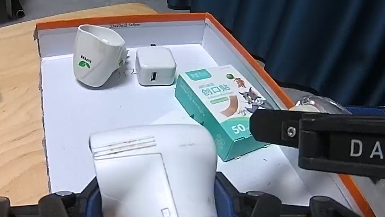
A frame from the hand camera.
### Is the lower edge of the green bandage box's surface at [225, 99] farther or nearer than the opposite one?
nearer

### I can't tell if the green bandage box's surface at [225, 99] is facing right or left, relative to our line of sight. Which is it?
right

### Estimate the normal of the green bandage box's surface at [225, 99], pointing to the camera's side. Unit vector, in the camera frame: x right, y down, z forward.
(0.18, -0.73, -0.66)

